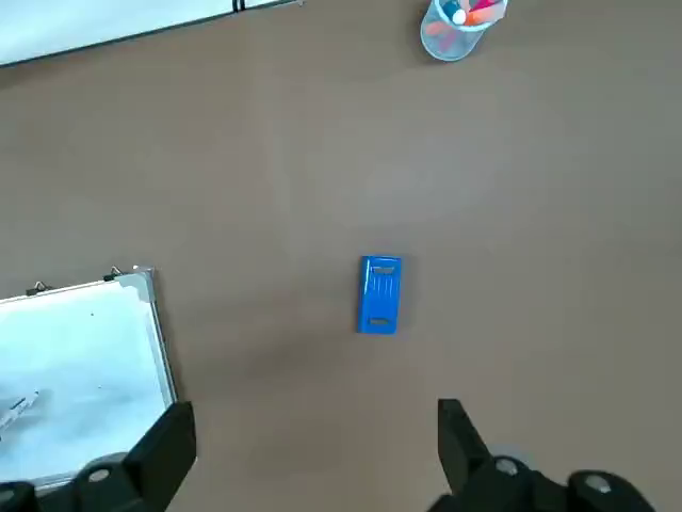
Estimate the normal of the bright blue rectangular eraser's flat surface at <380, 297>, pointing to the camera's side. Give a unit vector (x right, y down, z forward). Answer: (0.01, 0.10, -1.00)
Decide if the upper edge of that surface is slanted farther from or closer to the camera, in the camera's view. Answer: Closer
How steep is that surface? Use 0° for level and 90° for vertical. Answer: 3°
